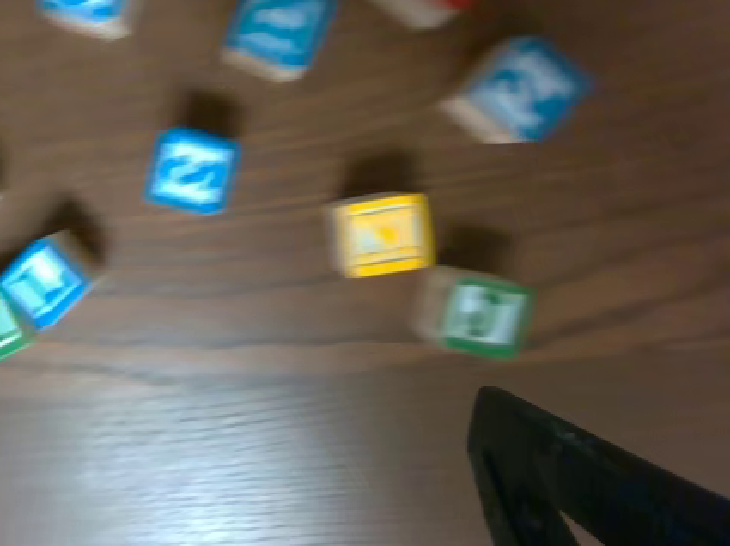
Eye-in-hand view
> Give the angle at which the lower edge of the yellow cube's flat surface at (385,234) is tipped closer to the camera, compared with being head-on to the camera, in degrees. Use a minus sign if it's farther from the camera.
-7
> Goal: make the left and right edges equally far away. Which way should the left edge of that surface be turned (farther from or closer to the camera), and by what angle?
Turn it 12 deg farther from the camera.
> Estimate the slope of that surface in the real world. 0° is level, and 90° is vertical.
2 deg.
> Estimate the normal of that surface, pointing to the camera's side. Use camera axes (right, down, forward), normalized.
x=0.18, y=0.18, z=-0.97
